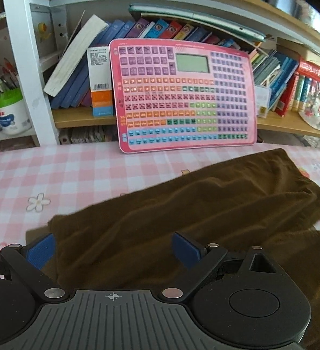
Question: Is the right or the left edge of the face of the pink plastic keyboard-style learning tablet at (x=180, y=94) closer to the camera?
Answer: the left edge

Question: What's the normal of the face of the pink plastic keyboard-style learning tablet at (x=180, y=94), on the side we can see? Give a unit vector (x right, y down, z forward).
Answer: x=0.27, y=0.27, z=-0.92

